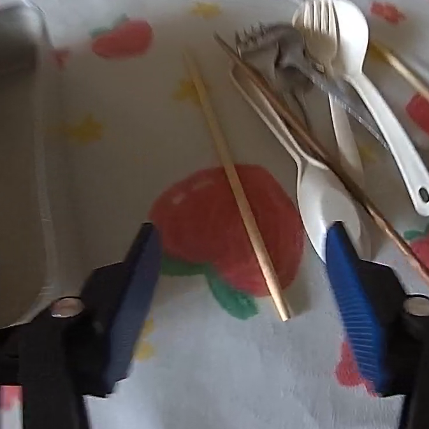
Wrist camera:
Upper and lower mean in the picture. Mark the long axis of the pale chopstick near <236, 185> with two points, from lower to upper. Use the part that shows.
<287, 320> and <186, 49>
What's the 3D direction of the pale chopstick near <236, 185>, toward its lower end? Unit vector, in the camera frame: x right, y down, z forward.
[0.28, 0.85, -0.44]
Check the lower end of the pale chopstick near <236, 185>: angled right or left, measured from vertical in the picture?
right
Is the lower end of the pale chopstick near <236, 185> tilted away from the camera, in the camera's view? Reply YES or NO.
NO
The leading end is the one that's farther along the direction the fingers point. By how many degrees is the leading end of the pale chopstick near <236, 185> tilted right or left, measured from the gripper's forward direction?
left by 22 deg
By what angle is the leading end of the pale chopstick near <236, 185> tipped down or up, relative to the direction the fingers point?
up by 36 deg
